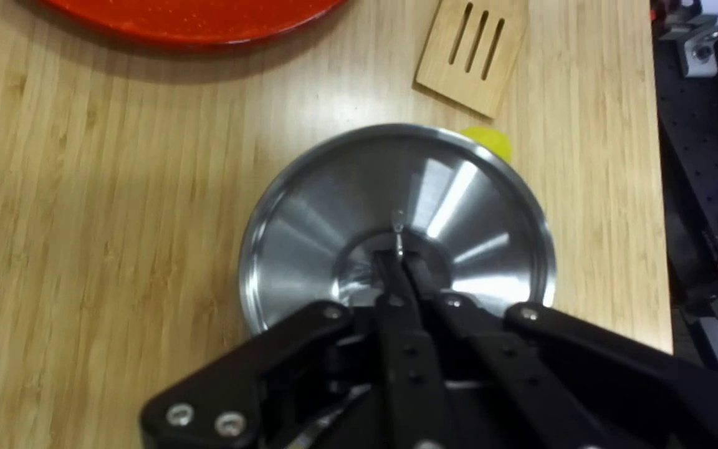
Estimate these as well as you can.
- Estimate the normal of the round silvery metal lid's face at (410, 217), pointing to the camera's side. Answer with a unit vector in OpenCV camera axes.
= (0.08, -0.03, -1.00)
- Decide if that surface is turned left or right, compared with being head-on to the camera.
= right
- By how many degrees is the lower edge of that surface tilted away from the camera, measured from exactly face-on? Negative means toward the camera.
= -3
